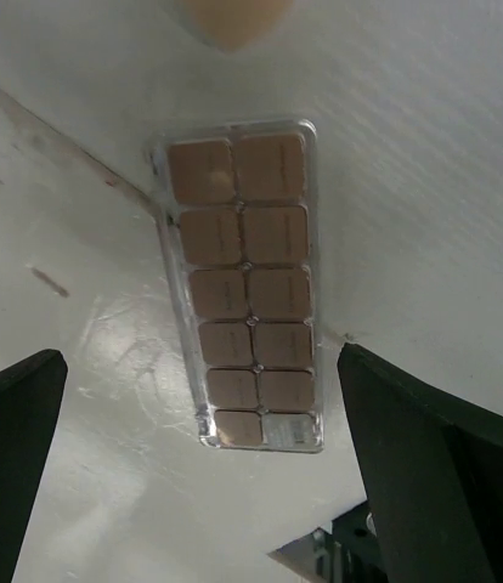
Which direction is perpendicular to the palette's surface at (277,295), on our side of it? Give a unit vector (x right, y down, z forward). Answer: (-0.15, 0.48, -0.86)
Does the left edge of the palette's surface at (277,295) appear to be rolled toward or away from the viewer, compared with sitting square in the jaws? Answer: away
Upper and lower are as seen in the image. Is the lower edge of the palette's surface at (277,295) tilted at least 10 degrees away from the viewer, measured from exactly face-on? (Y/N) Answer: Y
